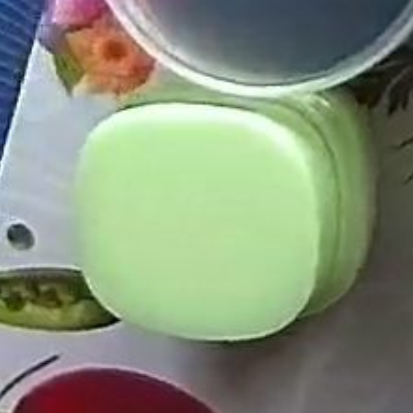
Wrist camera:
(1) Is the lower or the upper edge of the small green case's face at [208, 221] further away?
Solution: the lower edge
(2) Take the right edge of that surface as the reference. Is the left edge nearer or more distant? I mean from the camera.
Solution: more distant
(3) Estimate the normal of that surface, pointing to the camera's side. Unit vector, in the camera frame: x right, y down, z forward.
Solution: x=-0.31, y=0.20, z=-0.93
